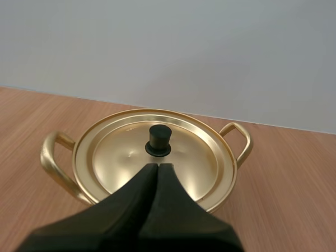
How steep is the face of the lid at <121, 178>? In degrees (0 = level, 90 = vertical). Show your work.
Normal (right, down, forward): x=0.15, y=-0.83, z=-0.54
Up: x=0.13, y=-0.81, z=-0.57
Result: 3 degrees
